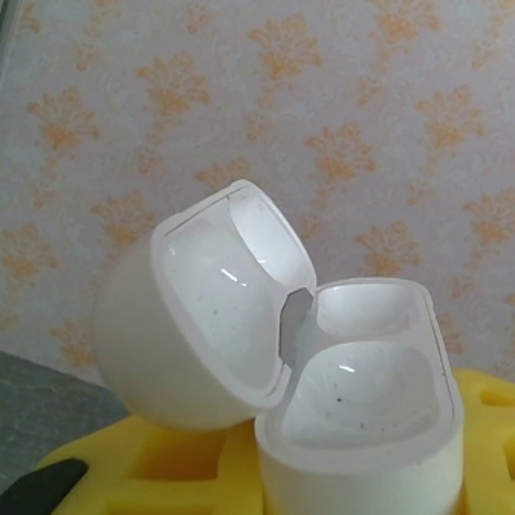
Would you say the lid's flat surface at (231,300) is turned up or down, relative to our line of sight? up
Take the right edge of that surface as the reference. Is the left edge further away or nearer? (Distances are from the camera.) nearer
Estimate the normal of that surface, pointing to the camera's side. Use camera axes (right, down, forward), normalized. (0.74, -0.54, -0.41)
